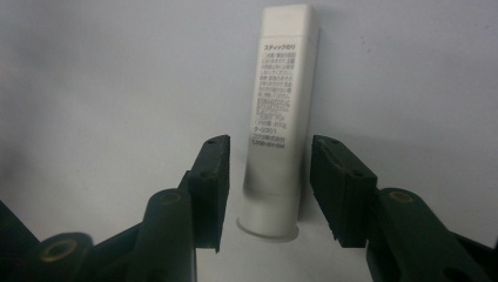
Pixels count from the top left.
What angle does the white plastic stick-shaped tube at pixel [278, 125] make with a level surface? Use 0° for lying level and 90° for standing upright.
2°

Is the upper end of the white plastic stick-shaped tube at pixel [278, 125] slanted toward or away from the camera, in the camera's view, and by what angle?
1° toward the camera

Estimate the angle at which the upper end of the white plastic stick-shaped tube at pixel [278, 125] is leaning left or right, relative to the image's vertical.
6° right

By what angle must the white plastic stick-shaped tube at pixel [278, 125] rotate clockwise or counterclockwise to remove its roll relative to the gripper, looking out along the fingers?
turn it 5° counterclockwise

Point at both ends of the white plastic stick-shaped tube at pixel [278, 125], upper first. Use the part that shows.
[290, 4] and [266, 240]

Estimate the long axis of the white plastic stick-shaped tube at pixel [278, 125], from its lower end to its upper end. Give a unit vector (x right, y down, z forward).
[0.09, -0.99, -0.08]

